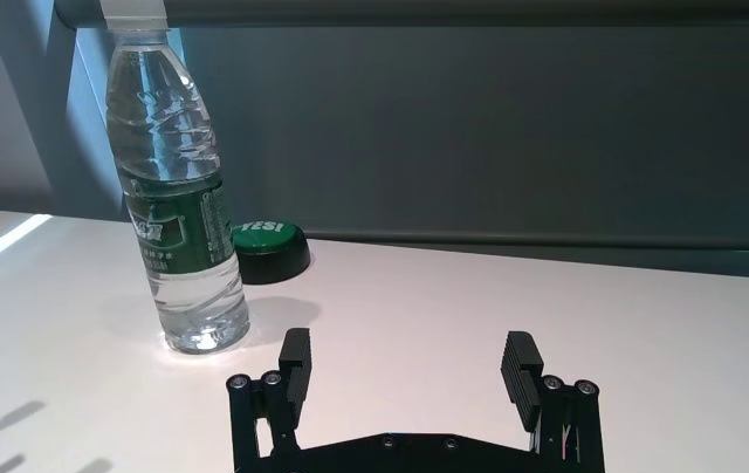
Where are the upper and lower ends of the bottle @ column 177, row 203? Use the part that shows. column 135, row 31 and column 212, row 350
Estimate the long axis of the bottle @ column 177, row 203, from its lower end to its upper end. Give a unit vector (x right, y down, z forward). x=-0.04, y=-0.93, z=-0.37
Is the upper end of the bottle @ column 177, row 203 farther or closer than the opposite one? Closer
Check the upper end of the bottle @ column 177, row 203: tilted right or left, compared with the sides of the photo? Left
